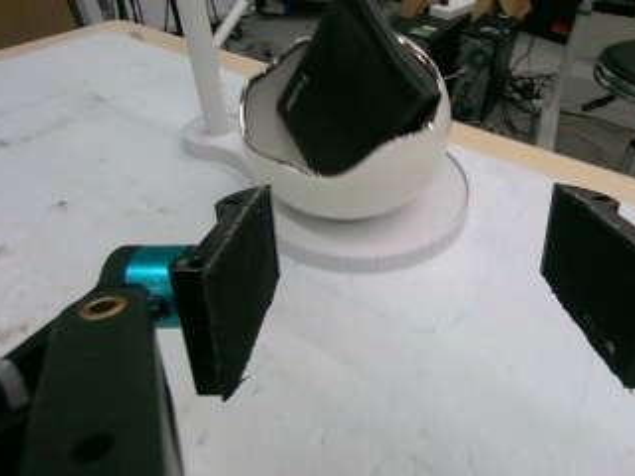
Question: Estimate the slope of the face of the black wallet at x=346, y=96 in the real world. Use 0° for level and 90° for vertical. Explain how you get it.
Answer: Normal (right, down, forward): [-0.78, 0.16, -0.61]
Up: [-0.05, -0.73, -0.68]
Result: 70 degrees

